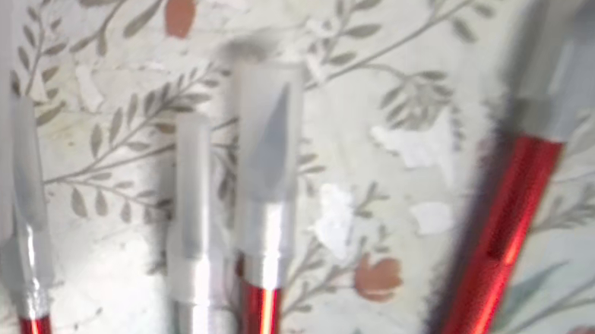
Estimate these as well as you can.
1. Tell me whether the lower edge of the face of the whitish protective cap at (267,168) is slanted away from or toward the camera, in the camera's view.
away
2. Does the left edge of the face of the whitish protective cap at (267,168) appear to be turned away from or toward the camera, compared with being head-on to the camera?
toward
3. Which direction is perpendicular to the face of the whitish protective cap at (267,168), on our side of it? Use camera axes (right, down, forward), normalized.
[0.53, 0.24, -0.82]
